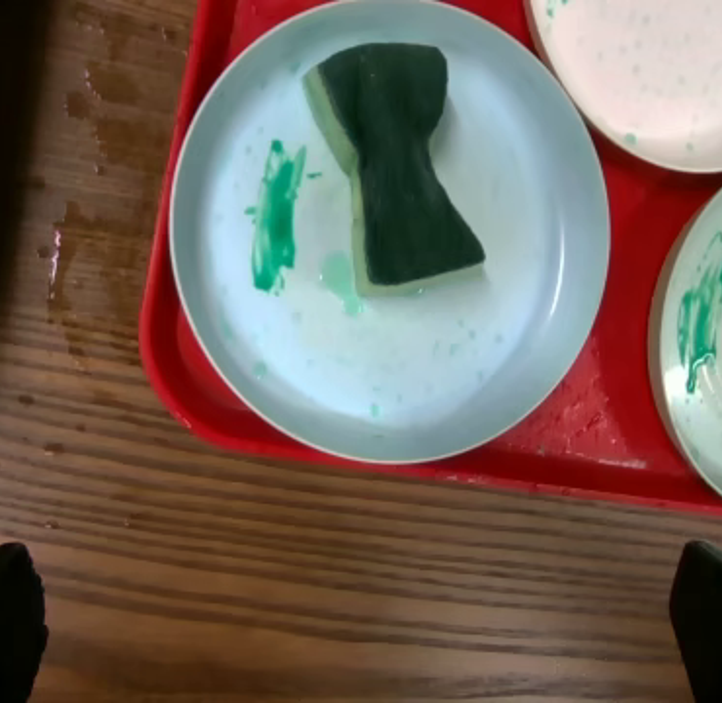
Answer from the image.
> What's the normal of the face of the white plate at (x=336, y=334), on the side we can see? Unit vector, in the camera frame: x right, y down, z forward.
(0.27, 0.09, -0.96)
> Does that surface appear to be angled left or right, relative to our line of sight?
right
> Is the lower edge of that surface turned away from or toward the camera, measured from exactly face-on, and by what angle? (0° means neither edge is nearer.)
away by 4°
